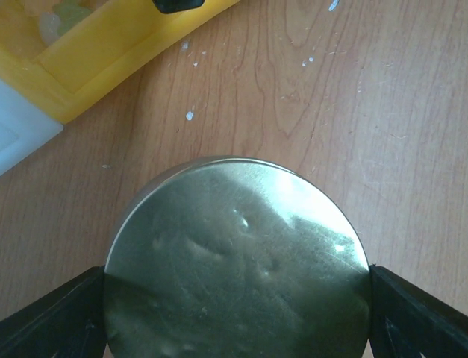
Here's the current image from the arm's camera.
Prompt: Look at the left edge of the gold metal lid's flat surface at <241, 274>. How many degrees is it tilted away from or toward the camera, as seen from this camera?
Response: Toward by 1°

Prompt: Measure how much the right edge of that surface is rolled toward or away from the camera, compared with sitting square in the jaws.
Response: 0°

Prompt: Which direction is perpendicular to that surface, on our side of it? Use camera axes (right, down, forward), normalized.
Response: (-0.01, -0.08, -1.00)

